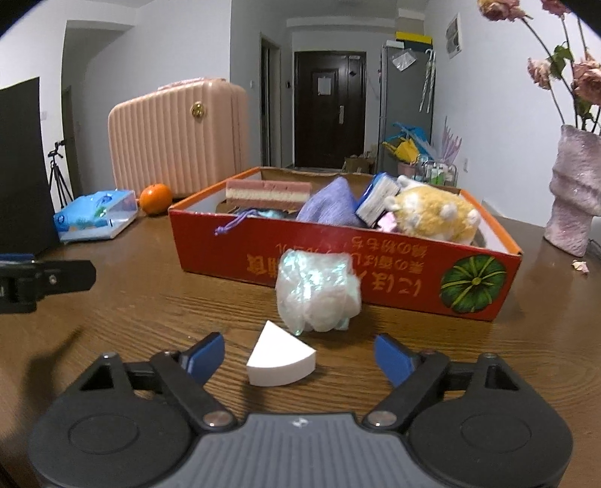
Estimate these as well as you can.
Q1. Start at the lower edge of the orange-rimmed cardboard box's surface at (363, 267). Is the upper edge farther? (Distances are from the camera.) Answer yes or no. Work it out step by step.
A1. Normal (right, down, forward): (-0.28, 0.46, -0.84)
Result: no

